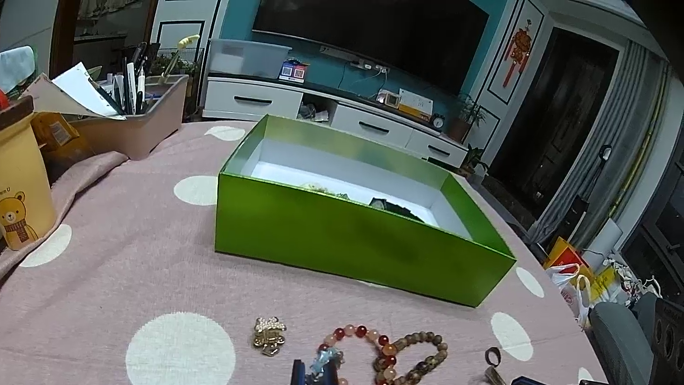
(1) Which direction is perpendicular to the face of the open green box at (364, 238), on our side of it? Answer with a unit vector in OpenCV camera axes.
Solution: (0.05, 0.47, -0.88)
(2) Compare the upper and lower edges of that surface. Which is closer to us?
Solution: The upper edge
